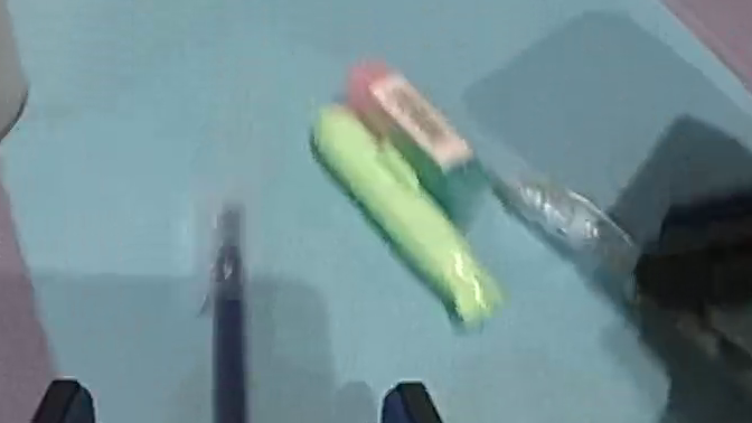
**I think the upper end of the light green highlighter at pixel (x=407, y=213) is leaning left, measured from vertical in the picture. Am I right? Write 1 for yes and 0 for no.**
1

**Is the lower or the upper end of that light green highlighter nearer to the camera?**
Lower.

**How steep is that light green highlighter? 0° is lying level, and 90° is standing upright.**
6°.

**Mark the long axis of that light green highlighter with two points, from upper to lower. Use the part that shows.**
(x=322, y=111) and (x=489, y=318)

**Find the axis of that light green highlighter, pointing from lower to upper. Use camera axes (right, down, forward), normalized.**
(-0.60, -0.75, 0.29)

